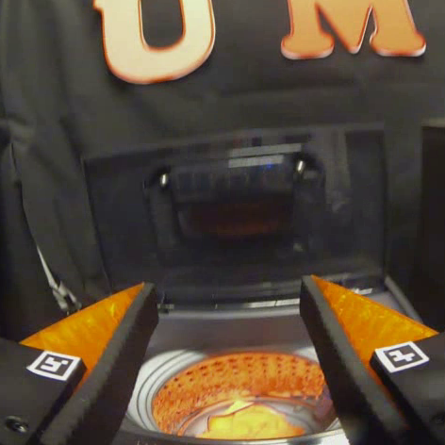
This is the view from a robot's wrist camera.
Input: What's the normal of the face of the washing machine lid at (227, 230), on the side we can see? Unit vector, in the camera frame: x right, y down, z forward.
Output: (-0.09, 0.37, -0.93)
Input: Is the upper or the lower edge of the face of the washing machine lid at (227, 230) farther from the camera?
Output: The lower edge.
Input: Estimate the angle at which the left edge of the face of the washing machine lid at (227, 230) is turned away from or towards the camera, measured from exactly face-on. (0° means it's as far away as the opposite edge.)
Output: 4 degrees away from the camera.
